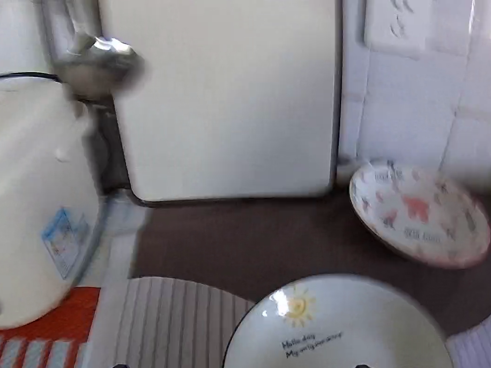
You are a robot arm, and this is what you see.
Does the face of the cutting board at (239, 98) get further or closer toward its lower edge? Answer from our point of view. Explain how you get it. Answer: Normal (right, down, forward): (0.02, 0.44, -0.90)
Result: further
